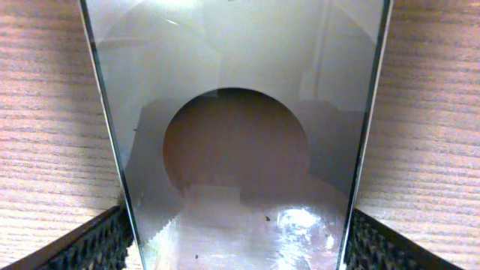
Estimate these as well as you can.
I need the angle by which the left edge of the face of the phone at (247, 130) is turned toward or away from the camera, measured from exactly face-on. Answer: 0 degrees.
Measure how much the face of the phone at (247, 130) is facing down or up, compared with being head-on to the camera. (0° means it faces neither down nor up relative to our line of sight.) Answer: Down by 20 degrees.
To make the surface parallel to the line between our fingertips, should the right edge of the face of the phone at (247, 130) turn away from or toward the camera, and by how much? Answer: Turn it away from the camera by 1 degree.
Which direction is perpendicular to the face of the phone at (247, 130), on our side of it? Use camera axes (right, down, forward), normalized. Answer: x=-0.02, y=0.36, z=-0.93
